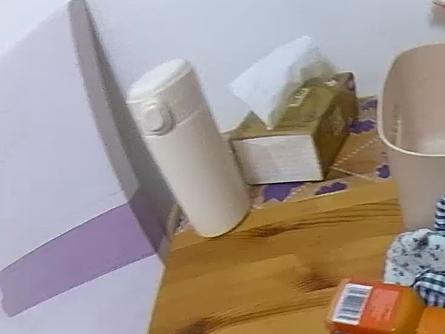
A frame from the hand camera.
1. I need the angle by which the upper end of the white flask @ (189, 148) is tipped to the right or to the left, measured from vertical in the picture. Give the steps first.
Ends: upper (155, 67); lower (230, 229)
Result: 25 deg left
